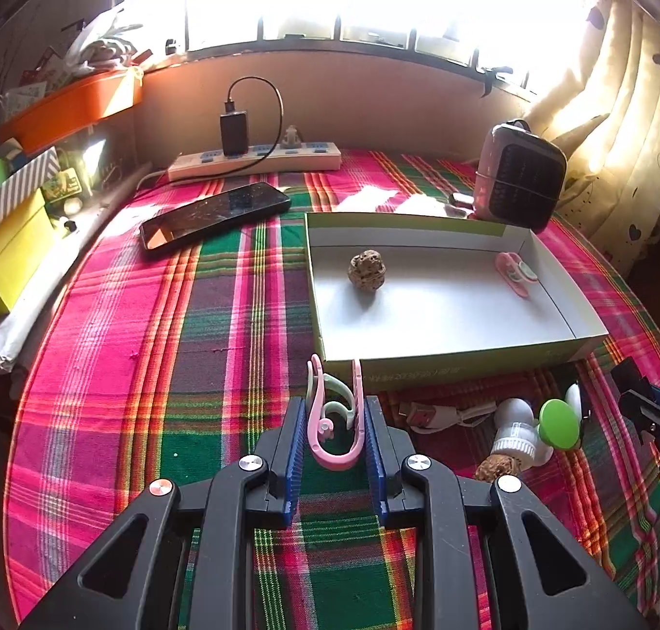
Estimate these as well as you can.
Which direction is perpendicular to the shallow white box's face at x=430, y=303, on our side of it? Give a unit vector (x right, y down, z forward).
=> (0.06, -0.66, -0.75)
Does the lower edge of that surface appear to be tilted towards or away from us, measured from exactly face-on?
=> towards
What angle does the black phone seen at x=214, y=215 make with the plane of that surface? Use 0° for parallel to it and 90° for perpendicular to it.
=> 1 deg
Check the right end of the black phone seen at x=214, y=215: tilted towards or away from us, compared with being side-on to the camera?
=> away
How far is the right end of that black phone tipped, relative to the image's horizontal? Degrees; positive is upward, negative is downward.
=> 20
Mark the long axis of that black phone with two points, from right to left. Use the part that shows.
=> x=288, y=191 and x=143, y=244
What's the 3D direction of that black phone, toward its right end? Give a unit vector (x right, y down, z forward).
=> (0.79, -0.42, 0.44)
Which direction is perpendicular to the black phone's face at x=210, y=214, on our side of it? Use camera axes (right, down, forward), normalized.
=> (0.05, -0.67, -0.74)
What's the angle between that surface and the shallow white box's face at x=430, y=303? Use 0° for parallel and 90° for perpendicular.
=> 1 deg
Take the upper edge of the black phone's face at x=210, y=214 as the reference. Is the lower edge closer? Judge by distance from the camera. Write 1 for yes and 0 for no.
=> 1
